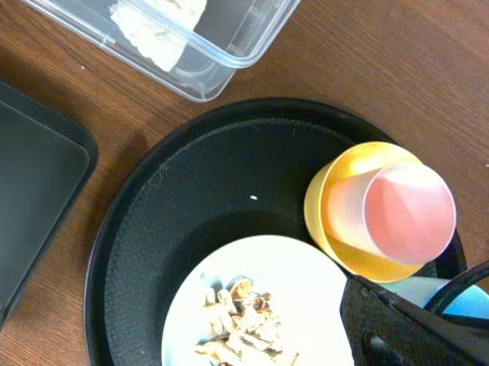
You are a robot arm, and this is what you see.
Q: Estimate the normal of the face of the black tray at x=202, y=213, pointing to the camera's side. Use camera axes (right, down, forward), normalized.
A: (0.36, -0.05, -0.93)
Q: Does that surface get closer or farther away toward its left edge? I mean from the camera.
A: closer
